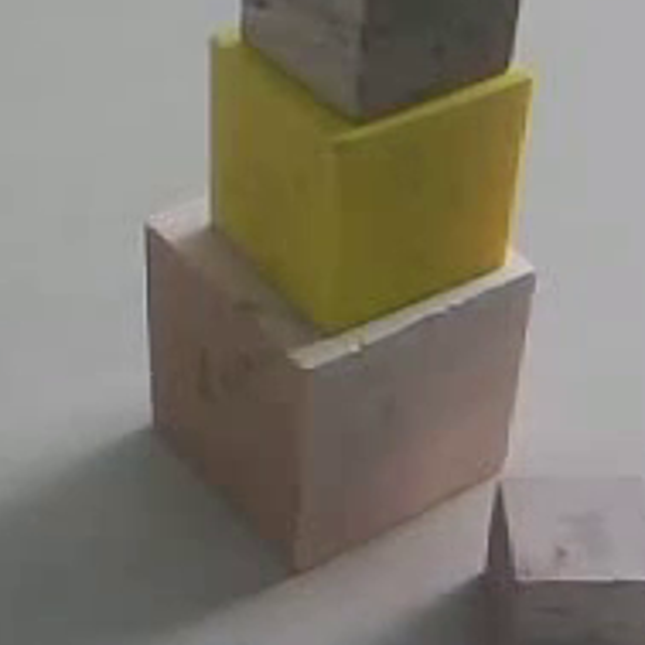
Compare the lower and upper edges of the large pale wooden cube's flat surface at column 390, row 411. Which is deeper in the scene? Lower.
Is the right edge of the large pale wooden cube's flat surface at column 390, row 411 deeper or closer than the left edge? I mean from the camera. Deeper.
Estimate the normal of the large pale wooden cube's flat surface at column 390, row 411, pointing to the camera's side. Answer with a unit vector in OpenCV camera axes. [0.59, 0.53, -0.61]
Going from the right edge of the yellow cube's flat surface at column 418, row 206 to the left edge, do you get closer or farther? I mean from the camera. Closer.
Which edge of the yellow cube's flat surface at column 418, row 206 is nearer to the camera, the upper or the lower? Upper.
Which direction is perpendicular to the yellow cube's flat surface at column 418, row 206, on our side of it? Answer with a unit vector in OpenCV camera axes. [0.55, 0.54, -0.63]
